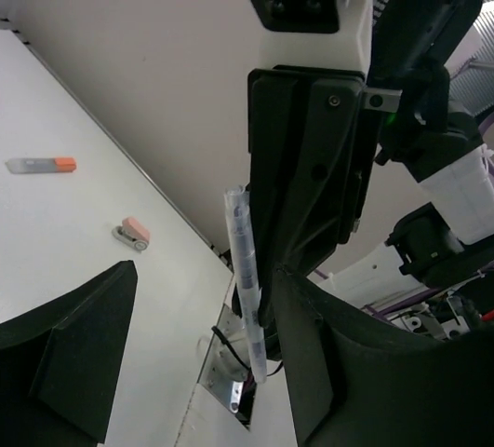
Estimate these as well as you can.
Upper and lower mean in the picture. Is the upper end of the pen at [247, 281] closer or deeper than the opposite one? closer
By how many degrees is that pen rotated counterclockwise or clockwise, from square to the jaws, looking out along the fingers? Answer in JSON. {"direction": "CCW", "degrees": 8}
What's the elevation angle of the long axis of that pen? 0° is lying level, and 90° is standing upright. 35°
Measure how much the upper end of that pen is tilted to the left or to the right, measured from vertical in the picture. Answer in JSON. {"direction": "left", "degrees": 8}
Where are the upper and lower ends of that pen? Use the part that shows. [234, 187] and [261, 383]
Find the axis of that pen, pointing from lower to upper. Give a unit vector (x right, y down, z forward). (-0.10, -0.79, -0.60)
